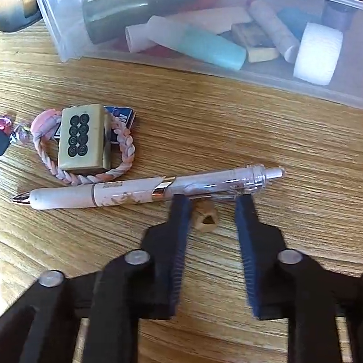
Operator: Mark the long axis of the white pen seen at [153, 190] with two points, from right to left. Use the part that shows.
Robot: [284, 173] and [21, 200]
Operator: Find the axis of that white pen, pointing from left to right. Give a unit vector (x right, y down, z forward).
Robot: [0.99, -0.12, -0.07]
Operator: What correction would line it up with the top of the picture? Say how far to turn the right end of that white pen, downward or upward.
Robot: turn it 6 degrees down
